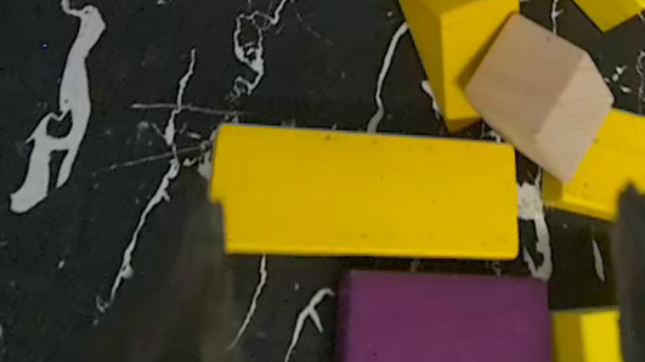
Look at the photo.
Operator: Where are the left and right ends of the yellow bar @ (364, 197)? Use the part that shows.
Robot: (208, 188) and (517, 206)
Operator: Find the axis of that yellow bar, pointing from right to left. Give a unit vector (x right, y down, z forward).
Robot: [-0.98, -0.08, -0.18]
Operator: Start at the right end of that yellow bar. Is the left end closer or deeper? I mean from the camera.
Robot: closer
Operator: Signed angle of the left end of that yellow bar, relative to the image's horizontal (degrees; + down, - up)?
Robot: -3
